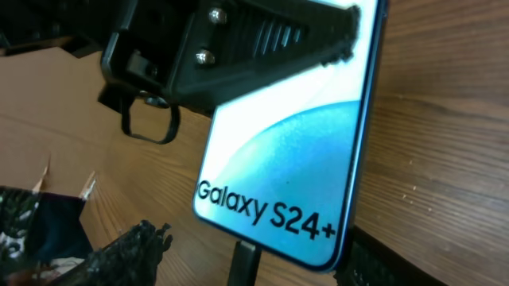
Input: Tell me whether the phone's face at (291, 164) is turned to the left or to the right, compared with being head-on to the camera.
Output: to the left
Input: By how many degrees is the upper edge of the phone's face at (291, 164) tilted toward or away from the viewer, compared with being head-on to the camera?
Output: 12 degrees away from the viewer
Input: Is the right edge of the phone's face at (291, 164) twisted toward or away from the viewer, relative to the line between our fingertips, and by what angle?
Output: 37 degrees toward the viewer
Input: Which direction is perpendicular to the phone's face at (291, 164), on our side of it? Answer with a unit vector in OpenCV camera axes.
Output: [-0.60, -0.24, -0.76]
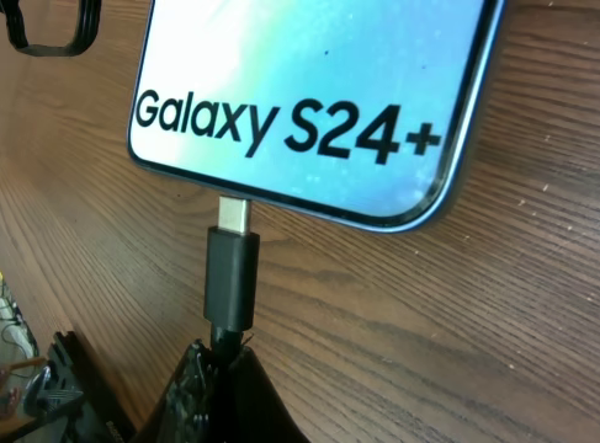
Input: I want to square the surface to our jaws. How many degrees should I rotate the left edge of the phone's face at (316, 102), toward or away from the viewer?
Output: turn it 40 degrees toward the viewer
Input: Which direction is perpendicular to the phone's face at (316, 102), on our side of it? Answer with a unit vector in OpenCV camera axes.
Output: [-0.50, -0.04, -0.86]
